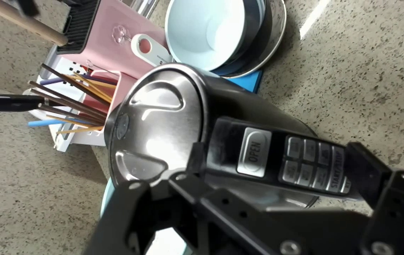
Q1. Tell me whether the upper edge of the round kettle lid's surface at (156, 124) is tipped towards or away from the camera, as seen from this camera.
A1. Away from the camera

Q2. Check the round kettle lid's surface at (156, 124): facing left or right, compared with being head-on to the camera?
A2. Left

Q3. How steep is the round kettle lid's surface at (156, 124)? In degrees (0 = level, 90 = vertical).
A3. 2°

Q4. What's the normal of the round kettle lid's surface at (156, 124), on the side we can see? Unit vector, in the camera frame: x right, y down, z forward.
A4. [-0.61, -0.21, -0.76]

